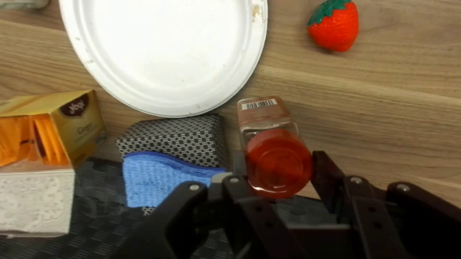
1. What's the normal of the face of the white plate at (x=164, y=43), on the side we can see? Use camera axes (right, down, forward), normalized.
[-0.11, 0.41, -0.90]
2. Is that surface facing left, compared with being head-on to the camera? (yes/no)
yes
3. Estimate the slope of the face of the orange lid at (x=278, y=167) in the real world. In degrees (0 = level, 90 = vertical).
17 degrees
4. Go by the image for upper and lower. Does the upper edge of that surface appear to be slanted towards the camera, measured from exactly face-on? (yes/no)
yes
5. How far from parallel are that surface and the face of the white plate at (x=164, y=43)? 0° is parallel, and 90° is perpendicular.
16 degrees
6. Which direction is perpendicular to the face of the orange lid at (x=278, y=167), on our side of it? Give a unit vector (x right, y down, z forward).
[-0.01, 0.17, -0.99]
